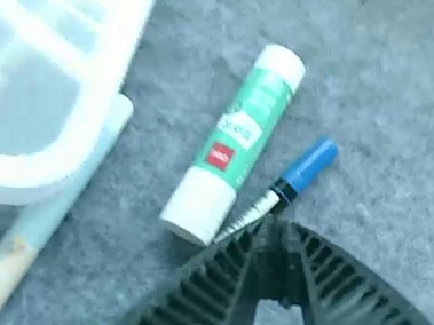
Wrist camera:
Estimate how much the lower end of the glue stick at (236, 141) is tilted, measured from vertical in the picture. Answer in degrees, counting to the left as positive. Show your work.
Ends: lower (181, 236); upper (289, 50)
Result: 30

